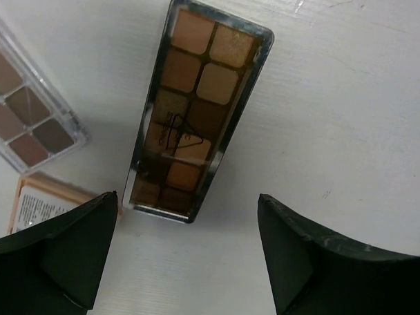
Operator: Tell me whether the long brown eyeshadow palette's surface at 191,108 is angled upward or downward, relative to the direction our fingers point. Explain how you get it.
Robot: Normal (right, down, forward): x=0.03, y=0.48, z=-0.88
Fingers: x=-0.03, y=-0.75, z=0.66
Result: Up.
